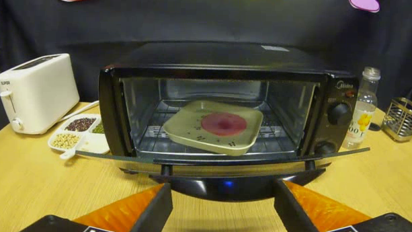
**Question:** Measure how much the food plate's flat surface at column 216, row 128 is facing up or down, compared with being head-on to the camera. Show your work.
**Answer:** Normal (right, down, forward): x=0.03, y=-0.87, z=-0.50
Result: 56 degrees up.

